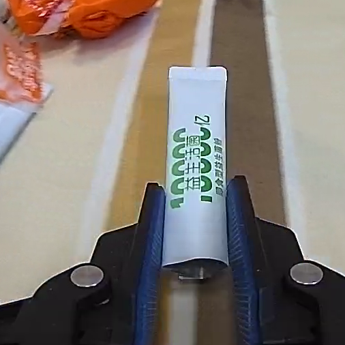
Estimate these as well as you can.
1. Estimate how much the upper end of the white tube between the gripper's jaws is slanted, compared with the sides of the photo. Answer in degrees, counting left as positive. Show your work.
Ends: upper (x=198, y=66); lower (x=194, y=269)
Result: -1
